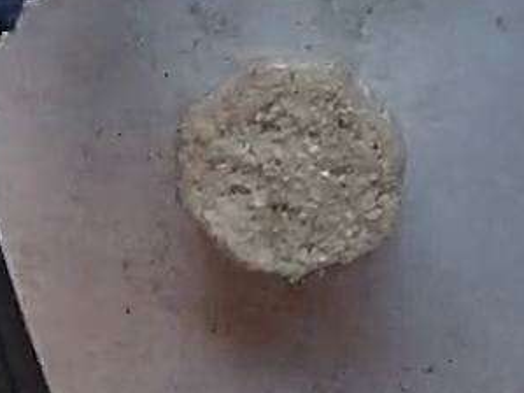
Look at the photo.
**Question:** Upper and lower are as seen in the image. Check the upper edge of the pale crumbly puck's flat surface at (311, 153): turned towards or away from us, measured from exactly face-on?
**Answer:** Towards

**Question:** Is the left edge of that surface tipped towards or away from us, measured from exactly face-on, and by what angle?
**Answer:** Away by 3°

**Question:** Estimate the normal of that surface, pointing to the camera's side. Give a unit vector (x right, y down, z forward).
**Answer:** x=-0.09, y=0.21, z=-0.97

